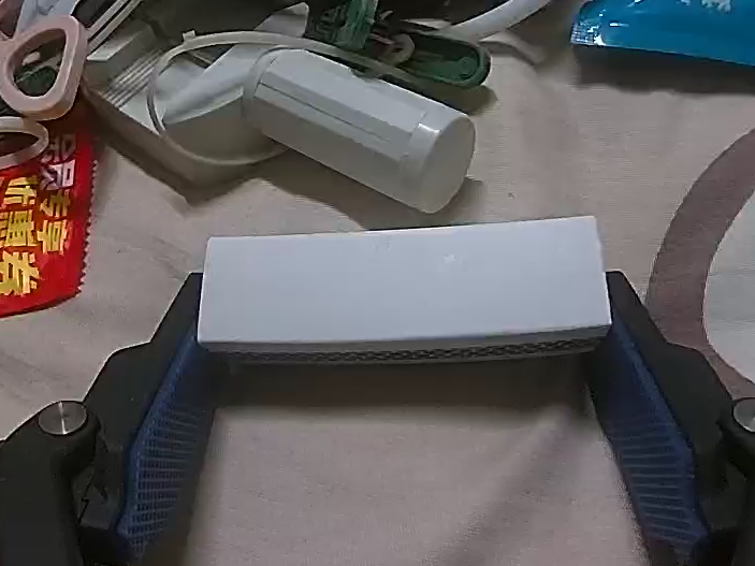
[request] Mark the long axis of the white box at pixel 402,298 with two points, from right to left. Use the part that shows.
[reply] 610,279 and 194,306
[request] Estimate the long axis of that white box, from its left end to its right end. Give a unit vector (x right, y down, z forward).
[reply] (1.00, -0.06, -0.06)
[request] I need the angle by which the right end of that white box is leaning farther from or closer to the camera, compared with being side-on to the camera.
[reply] Closer by 1 deg.
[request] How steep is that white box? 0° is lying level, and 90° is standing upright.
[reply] 4 deg.
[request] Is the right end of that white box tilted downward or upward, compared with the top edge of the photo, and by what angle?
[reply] Up by 4 deg.
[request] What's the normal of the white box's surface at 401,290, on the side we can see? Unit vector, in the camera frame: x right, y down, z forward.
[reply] (-0.09, -0.41, -0.91)
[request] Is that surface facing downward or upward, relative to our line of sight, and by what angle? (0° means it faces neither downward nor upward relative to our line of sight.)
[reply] Up by 24 deg.
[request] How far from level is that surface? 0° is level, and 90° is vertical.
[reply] 6 deg.
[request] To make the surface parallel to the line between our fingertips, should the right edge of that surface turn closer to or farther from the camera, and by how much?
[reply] Turn it farther from the camera by 4 deg.
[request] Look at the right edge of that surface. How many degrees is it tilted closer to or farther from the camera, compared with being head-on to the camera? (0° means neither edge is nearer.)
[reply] Closer by 4 deg.
